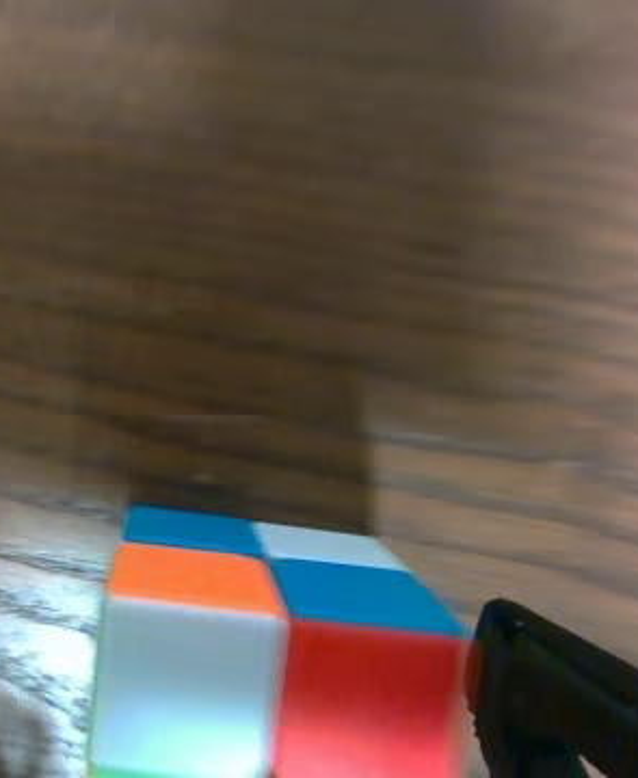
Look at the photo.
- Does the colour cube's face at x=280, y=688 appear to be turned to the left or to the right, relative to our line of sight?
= Right
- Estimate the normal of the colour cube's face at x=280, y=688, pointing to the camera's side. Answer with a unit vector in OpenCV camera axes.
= [0.21, 0.04, -0.98]
